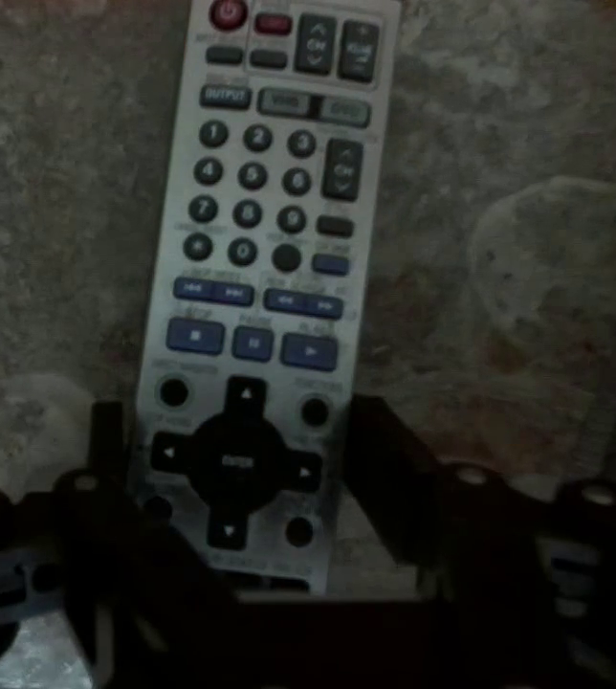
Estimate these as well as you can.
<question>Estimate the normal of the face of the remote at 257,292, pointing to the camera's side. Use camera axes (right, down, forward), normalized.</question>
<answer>(0.22, -0.09, -0.97)</answer>
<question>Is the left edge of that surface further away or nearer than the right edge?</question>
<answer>nearer</answer>
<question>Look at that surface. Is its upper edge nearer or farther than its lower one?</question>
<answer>farther</answer>
